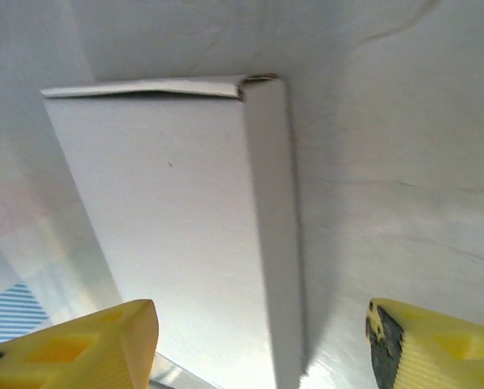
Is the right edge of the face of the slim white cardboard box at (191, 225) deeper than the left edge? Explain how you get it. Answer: Normal (right, down, forward): [-0.55, 0.44, -0.71]
Result: no
